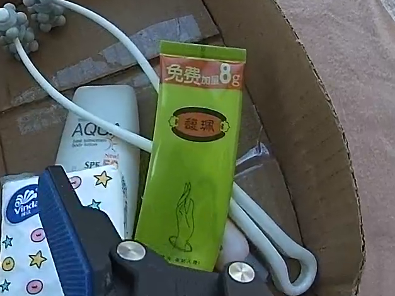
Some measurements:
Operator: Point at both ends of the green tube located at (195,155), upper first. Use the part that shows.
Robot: (211,44) and (165,263)
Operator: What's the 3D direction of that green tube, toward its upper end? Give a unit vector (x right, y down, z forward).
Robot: (0.19, -0.97, 0.12)
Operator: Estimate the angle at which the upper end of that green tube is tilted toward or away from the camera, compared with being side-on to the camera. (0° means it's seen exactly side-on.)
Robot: away by 6°
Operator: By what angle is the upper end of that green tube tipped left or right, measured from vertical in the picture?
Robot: right by 12°
